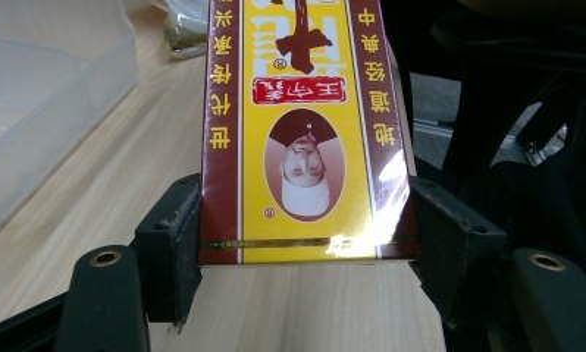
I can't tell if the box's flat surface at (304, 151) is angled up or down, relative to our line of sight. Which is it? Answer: up
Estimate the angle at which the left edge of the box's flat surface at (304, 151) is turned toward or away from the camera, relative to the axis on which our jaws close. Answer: 1° toward
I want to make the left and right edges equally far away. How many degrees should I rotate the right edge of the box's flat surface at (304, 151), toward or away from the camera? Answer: turn it 6° toward the camera
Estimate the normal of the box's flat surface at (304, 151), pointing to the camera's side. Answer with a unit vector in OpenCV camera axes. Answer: (0.07, -0.30, -0.95)
